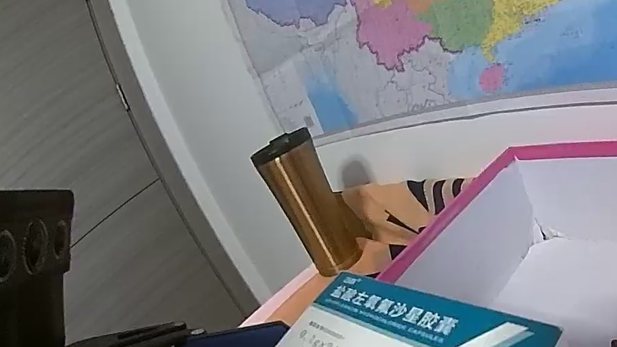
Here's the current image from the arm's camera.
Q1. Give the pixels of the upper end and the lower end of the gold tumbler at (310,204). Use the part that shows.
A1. (275,138) and (346,270)

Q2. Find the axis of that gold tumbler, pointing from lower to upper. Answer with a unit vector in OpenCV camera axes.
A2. x=-0.46, y=-0.86, z=-0.23

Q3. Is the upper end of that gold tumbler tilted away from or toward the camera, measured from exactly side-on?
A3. Toward.

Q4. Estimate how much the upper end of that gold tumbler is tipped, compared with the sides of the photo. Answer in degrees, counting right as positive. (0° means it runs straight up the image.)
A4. -28

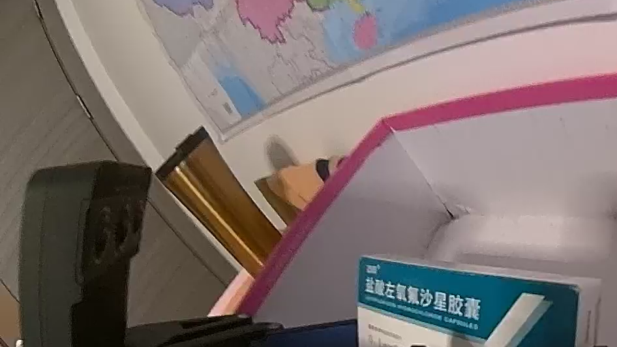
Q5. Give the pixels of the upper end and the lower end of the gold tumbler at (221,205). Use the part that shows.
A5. (175,148) and (270,259)

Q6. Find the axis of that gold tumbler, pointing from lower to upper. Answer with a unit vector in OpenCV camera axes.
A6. x=-0.58, y=-0.75, z=-0.33

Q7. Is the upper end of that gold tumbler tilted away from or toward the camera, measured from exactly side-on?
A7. Toward.

